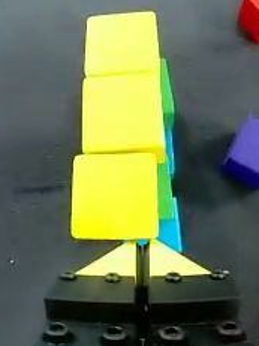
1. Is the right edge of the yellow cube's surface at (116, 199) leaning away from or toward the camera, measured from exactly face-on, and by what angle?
Toward the camera by 8°
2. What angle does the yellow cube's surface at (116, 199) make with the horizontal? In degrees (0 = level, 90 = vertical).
1°
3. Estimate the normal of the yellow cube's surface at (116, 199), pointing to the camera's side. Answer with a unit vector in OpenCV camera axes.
x=-0.10, y=-0.20, z=-0.97
